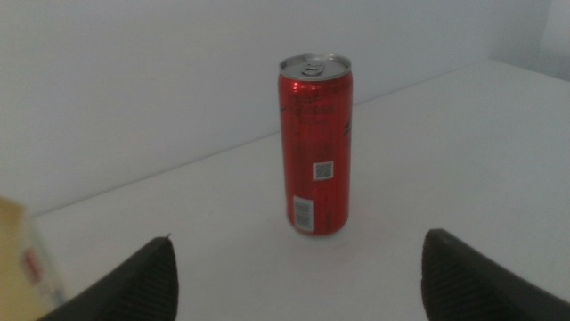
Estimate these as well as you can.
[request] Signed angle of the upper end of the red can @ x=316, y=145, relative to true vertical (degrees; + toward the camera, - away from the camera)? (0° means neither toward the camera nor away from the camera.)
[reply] 0
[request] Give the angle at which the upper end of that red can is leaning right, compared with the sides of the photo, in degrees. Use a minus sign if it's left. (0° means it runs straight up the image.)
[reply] -1
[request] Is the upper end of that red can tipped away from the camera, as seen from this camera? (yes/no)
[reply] no
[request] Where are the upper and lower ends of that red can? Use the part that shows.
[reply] x=314, y=53 and x=318, y=234
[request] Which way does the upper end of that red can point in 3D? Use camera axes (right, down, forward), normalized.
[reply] [-0.06, -0.83, -0.56]
